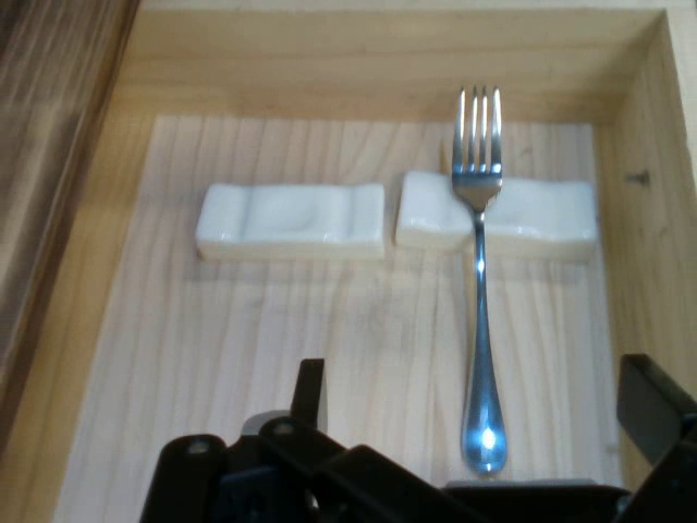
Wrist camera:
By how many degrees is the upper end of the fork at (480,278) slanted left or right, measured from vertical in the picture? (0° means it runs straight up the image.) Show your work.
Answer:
Ends: upper (476,87); lower (485,473)
Result: left by 1°
